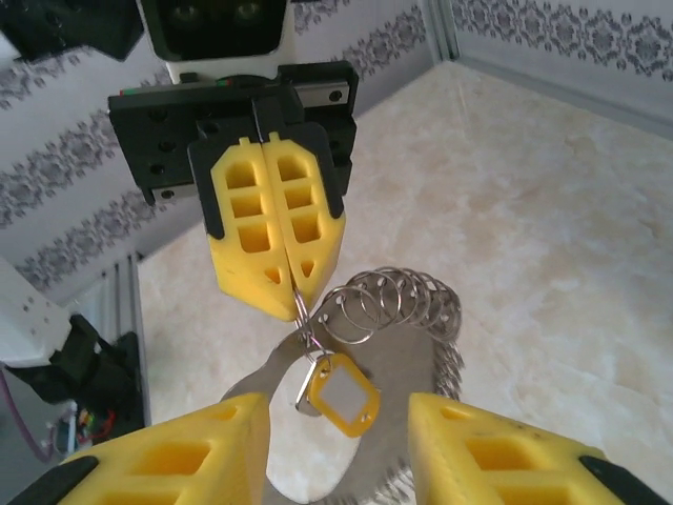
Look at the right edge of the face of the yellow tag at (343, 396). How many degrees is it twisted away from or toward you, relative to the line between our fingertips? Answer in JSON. {"direction": "away", "degrees": 34}
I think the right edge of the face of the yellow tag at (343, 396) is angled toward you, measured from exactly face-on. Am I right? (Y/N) N
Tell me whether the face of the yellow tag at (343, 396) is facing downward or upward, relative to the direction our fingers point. up
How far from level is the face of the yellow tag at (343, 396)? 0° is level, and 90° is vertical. 77 degrees
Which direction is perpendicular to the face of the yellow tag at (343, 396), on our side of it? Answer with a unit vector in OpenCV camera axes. [0.56, 0.17, -0.81]
